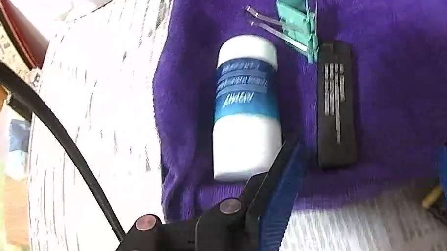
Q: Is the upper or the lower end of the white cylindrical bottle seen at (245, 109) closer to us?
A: The lower end.
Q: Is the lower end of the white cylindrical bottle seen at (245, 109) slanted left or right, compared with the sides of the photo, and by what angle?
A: Left by 1°.
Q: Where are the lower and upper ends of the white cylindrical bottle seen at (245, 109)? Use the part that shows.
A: (246, 183) and (250, 34)
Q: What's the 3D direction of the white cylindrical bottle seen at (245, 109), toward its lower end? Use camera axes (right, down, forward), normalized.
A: x=-0.05, y=0.94, z=-0.35
